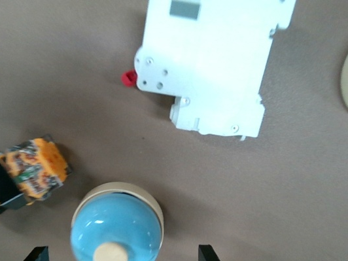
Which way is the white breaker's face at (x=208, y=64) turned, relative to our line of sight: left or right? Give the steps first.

Normal (right, down, forward): x=0.07, y=0.16, z=-0.99
Result: right

